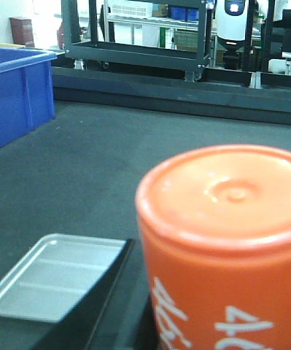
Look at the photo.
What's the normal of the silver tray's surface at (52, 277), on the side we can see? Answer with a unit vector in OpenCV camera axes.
(-0.02, -0.90, -0.43)
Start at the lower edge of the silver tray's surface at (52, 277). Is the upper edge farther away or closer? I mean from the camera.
Farther away.
